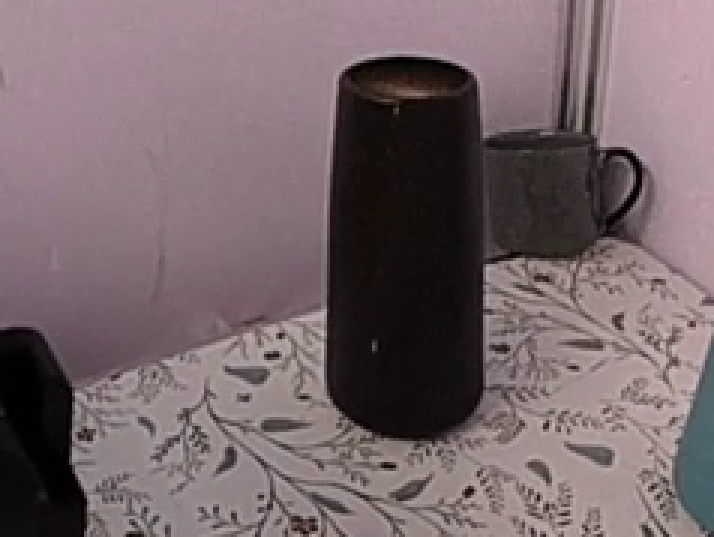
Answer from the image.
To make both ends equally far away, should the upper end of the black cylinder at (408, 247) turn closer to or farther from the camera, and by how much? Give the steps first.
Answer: Ends: upper (407, 58); lower (406, 436)
Axis, lower to upper (right, down, forward): x=-0.02, y=-0.88, z=-0.47
Result: turn it farther from the camera by 28 degrees
